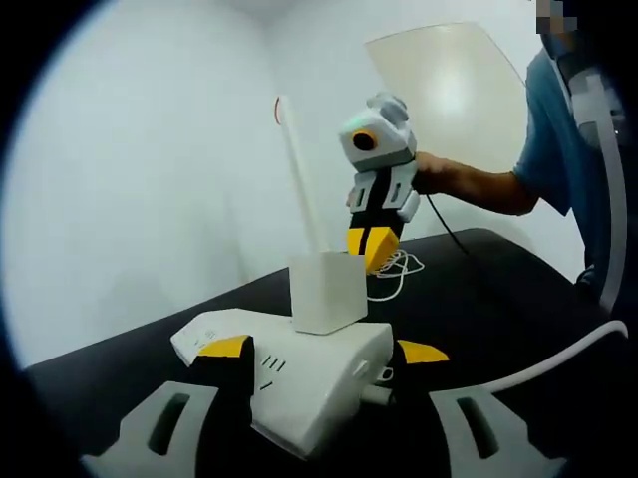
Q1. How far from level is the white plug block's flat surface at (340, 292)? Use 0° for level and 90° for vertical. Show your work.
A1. Normal (right, down, forward): x=0.73, y=-0.19, z=-0.66
Up: x=-0.22, y=-0.97, z=-0.04
Result: 87°

